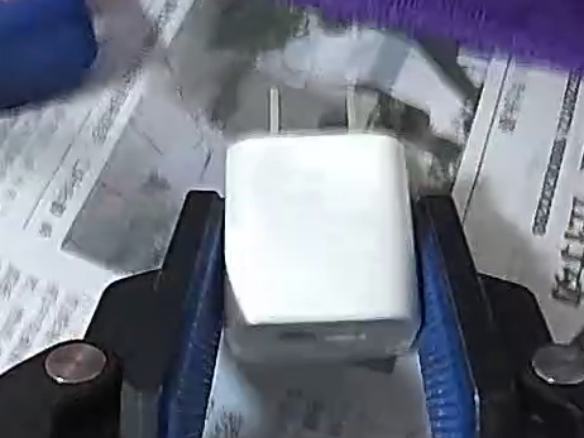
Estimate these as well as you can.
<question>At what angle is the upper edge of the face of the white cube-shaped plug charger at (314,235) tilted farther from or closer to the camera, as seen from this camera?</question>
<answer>14 degrees farther</answer>
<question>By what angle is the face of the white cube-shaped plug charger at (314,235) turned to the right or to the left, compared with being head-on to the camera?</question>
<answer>6 degrees left</answer>
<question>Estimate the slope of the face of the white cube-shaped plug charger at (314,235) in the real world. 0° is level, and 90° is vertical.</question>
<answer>9 degrees</answer>
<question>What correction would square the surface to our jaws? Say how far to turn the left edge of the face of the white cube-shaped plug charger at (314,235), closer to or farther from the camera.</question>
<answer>turn it 6 degrees closer to the camera</answer>
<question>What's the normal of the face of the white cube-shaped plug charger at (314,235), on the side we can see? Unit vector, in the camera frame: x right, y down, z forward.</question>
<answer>(-0.13, -0.27, -0.95)</answer>
